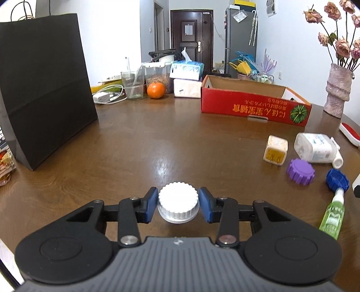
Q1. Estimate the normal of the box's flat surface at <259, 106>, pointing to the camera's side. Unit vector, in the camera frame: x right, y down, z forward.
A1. (-0.21, 0.56, -0.80)

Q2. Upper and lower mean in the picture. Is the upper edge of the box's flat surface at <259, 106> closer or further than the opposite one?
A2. Closer

